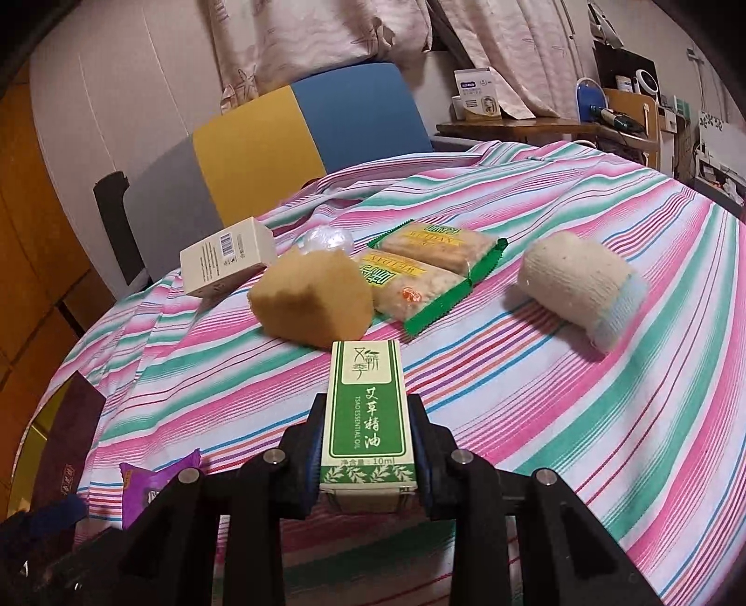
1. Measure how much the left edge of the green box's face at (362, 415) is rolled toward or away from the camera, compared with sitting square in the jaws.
3° away
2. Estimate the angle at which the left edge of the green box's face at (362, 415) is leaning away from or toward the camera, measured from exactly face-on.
4° away
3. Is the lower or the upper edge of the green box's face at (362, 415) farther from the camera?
Upper
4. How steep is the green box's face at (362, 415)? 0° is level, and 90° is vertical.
14°
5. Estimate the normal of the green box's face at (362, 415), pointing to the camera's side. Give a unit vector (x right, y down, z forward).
x=-0.03, y=-0.84, z=-0.54
